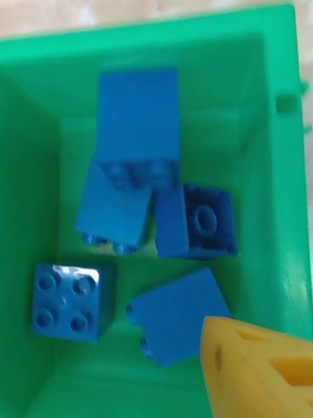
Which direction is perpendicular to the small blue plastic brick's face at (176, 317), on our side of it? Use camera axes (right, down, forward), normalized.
[-0.12, -0.07, -0.99]
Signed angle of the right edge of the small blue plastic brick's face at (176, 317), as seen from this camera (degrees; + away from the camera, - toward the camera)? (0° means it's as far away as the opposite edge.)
-4
